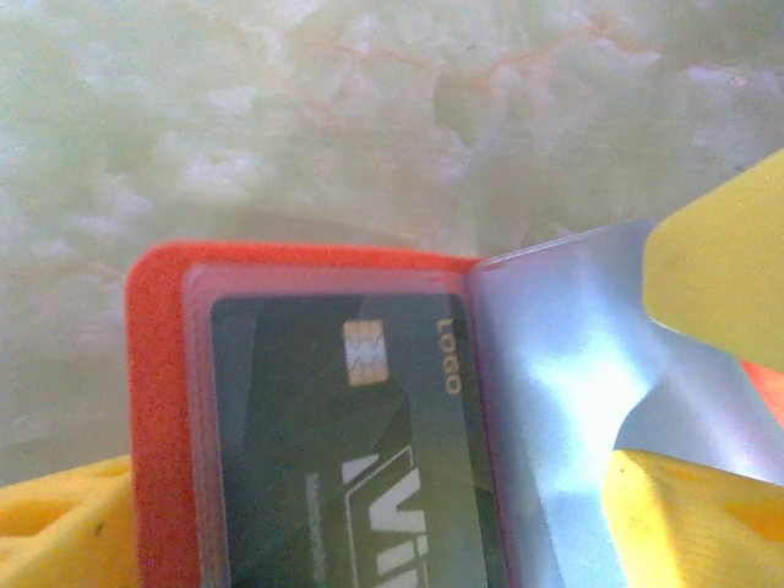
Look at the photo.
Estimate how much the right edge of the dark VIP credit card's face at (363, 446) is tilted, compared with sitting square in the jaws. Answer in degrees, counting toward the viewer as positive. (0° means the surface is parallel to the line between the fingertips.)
-32
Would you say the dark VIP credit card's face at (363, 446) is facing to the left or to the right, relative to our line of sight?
to the right
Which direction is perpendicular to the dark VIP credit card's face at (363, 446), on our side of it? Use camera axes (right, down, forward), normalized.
(0.52, -0.18, -0.84)
